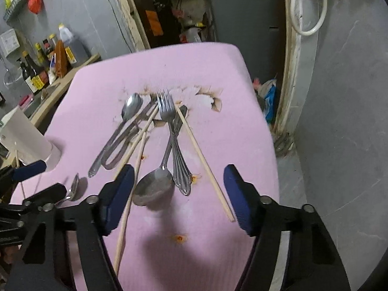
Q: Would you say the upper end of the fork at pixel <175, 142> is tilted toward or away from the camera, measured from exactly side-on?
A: Away
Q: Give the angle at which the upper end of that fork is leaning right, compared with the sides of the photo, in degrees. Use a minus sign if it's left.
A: -12
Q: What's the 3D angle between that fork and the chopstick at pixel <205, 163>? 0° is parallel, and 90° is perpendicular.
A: 7°
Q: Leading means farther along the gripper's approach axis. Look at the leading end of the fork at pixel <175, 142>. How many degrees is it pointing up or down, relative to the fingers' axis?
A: 26° up
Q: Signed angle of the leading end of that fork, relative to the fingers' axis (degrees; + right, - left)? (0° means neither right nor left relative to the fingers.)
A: -10
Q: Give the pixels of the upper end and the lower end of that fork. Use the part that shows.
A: <163, 89> and <186, 195>
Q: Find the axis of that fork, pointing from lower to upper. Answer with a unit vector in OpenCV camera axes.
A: x=-0.23, y=-0.73, z=0.65
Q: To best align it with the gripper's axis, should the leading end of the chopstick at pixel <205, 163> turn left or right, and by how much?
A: Turn it 18° right
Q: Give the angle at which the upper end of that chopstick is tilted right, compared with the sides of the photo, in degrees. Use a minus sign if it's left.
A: -26
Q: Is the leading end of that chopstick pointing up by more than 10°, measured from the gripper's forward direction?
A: Yes
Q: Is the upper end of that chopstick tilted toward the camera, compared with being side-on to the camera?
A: No
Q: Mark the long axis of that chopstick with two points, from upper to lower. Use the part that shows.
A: <175, 105> and <233, 221>
